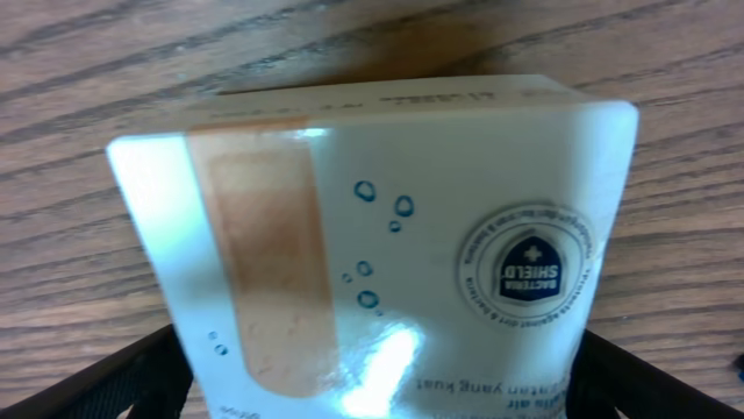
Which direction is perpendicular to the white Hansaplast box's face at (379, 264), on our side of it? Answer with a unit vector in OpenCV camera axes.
[-0.11, 0.38, -0.92]
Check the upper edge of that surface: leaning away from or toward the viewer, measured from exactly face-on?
toward
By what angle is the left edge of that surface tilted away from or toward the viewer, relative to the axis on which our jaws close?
away by 6°
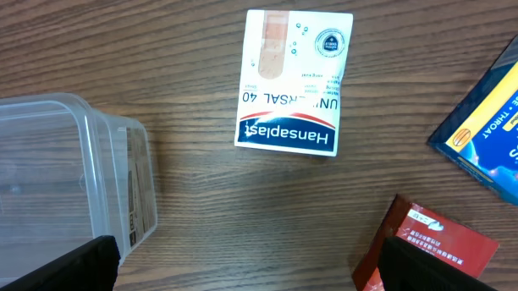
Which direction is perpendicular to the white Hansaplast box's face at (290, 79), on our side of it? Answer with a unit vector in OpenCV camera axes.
[-0.15, 0.01, -0.99]
